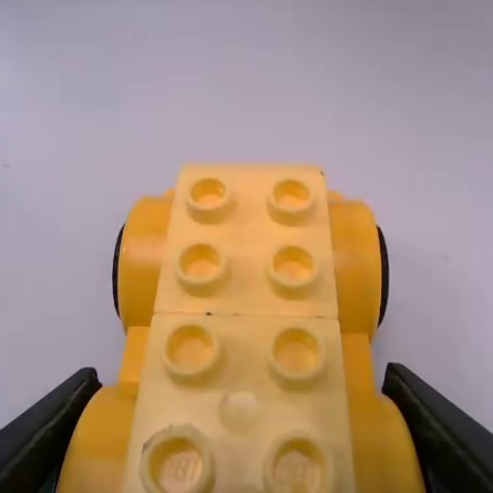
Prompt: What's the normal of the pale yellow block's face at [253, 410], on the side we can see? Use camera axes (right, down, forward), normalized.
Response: x=0.01, y=-0.51, z=-0.86

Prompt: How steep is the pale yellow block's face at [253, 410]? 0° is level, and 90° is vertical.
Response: 4 degrees

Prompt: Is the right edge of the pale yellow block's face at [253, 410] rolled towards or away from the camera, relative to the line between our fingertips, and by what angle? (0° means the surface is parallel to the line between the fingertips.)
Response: away by 1 degree

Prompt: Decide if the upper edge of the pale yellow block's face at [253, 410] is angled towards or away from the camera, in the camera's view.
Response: away

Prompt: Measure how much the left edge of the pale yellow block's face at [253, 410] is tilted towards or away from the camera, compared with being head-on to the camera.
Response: towards by 2 degrees

